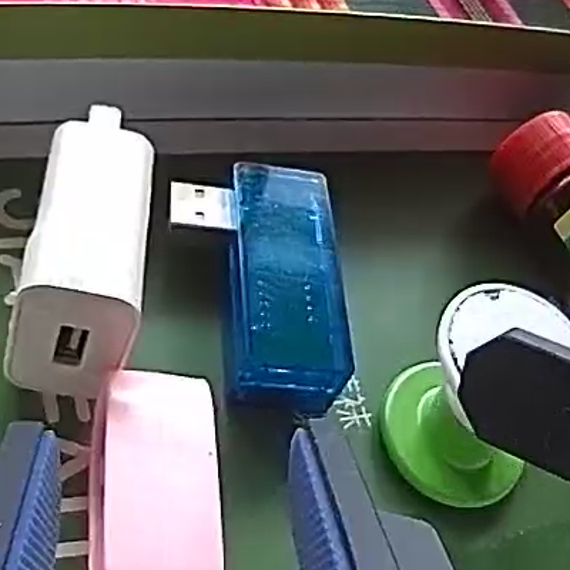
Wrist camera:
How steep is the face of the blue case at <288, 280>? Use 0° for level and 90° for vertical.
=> 3°
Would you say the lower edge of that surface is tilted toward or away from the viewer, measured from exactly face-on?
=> toward the viewer
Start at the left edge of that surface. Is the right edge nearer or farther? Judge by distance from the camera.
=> farther
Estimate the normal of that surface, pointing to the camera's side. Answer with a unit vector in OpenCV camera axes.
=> [0.27, -0.57, -0.78]
